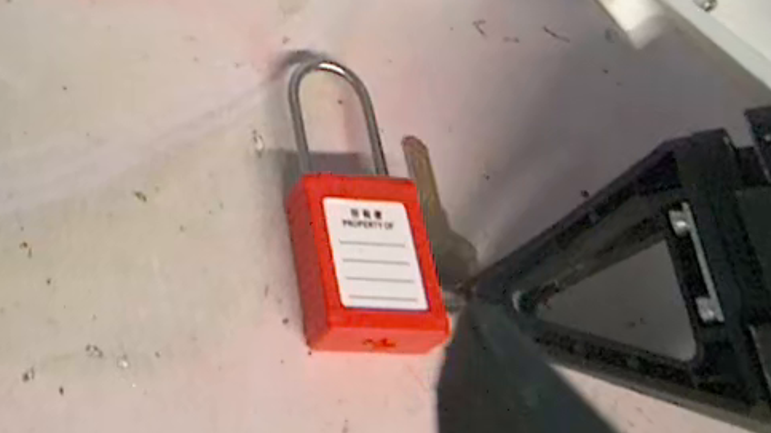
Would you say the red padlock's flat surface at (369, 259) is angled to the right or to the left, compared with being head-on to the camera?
right
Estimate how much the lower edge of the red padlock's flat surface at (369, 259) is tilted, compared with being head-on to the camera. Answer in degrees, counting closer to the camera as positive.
21
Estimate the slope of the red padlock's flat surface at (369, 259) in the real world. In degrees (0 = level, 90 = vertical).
0°
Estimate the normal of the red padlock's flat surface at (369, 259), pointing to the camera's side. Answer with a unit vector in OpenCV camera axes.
[0.38, -0.37, -0.85]
